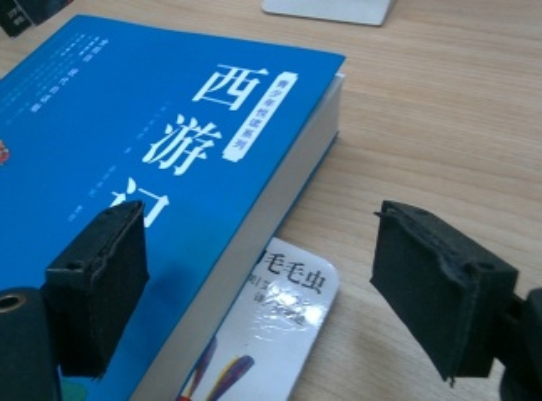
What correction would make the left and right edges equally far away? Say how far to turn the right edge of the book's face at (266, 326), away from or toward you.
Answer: Turn it 6° away from me
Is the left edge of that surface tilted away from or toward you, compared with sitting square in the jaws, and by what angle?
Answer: 11° away
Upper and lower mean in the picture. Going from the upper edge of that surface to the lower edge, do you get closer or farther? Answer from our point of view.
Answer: Closer
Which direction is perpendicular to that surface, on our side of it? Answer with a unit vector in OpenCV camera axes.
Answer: (-0.09, -0.54, -0.84)
